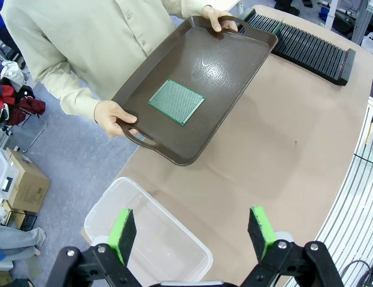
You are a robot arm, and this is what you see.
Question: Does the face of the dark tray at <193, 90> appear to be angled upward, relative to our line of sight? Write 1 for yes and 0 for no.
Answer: 1

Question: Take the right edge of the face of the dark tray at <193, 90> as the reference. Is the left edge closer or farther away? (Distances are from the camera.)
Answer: farther away

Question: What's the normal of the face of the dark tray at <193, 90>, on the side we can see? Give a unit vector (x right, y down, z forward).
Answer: x=-0.30, y=-0.34, z=-0.89

